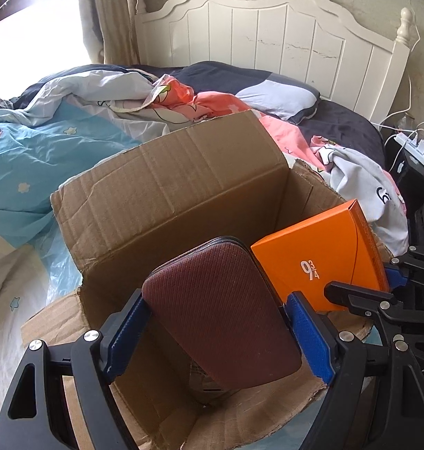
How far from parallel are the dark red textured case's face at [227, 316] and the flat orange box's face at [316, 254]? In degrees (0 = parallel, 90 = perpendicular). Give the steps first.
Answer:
Normal (right, down, forward): [-0.06, 0.19, -0.98]
Other normal: [-0.68, 0.44, -0.59]
Result: 46 degrees.
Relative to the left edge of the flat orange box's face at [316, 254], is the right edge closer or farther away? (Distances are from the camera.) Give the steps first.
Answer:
Normal (right, down, forward): [-0.68, 0.44, -0.59]
Result: Closer.
